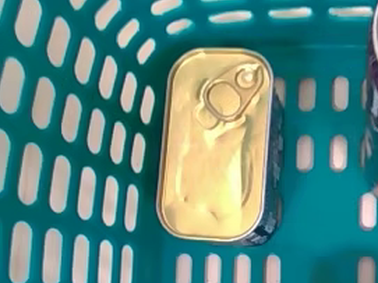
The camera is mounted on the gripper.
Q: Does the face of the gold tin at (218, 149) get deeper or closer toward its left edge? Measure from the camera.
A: deeper
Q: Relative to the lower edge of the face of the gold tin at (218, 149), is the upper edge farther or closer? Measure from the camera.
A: farther
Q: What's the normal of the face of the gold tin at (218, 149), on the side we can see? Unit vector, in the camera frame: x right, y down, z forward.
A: (-0.33, -0.31, -0.89)
